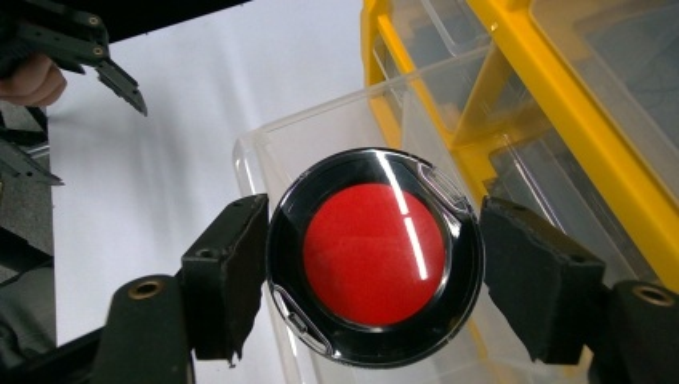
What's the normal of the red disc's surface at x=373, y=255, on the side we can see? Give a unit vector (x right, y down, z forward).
(-0.06, -0.18, -0.98)
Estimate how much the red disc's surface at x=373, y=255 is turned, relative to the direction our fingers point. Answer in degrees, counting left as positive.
5
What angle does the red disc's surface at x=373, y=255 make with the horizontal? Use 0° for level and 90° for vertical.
12 deg
